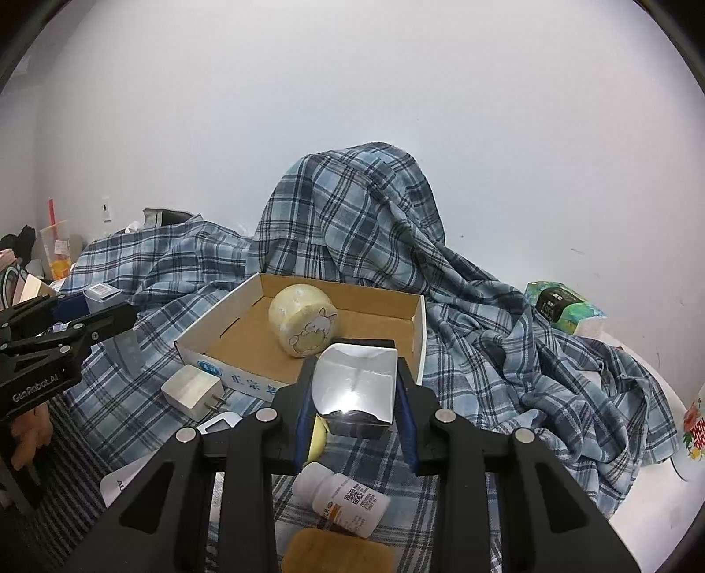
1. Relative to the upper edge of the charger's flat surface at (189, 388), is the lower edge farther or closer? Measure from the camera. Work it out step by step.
Normal (right, down, forward): x=0.05, y=-0.89, z=-0.44
Result: Closer
